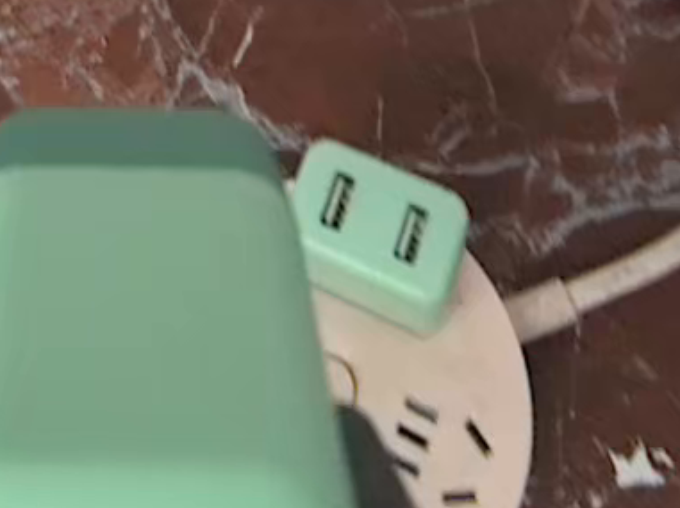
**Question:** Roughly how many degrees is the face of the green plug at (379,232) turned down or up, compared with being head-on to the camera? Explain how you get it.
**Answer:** Normal (right, down, forward): [-0.01, -0.25, -0.97]
Result: 15° up

